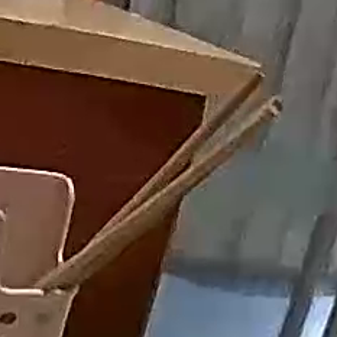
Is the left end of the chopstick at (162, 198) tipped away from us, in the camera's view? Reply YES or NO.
YES
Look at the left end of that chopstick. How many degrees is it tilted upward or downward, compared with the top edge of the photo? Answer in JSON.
{"direction": "down", "degrees": 39}
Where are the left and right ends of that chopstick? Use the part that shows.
(43, 293) and (279, 101)
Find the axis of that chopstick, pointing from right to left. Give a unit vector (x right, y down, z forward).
x=-0.76, y=0.62, z=0.18
